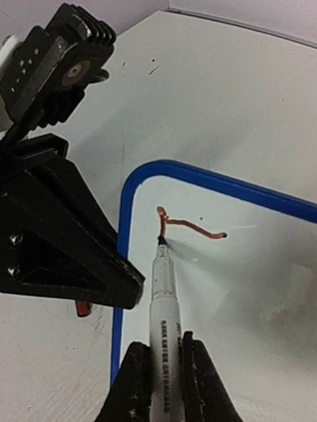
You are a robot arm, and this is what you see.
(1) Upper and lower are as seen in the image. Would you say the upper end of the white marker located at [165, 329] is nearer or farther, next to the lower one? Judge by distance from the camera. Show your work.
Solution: Ends: upper [162, 237]; lower [168, 421]
Axis, lower to upper (right, down, forward): [0.00, -0.46, 0.89]
Result: Farther
